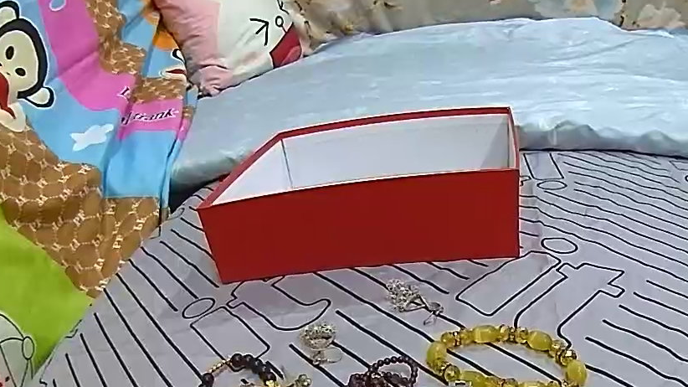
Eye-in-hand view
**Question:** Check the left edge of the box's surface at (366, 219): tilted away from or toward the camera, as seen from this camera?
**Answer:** Away from the camera

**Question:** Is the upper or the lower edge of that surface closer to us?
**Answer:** The upper edge

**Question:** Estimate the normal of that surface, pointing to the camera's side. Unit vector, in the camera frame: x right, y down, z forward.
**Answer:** [-0.22, 0.40, -0.89]

